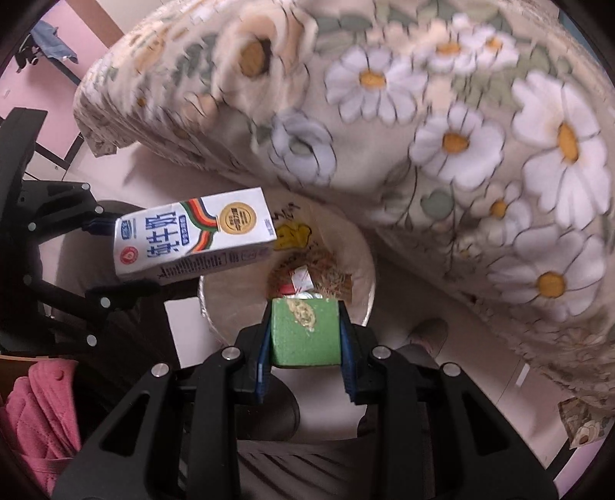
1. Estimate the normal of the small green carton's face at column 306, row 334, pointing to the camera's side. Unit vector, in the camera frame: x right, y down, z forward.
x=0.02, y=-0.49, z=-0.87
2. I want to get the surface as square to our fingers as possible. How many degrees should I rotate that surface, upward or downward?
Turn it 44° down.
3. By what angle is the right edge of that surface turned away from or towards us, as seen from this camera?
1° away.
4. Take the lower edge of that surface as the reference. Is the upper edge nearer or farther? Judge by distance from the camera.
Farther.
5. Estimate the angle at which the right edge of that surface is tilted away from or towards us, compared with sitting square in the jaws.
0°.
